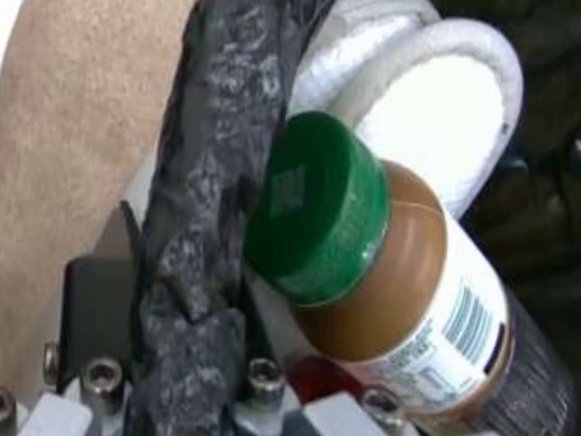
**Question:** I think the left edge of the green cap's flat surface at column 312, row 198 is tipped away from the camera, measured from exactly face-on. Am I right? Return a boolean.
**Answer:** true

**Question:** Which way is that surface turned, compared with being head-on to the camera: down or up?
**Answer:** up

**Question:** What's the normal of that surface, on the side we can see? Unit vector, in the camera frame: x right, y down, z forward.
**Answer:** (-0.46, -0.26, -0.85)

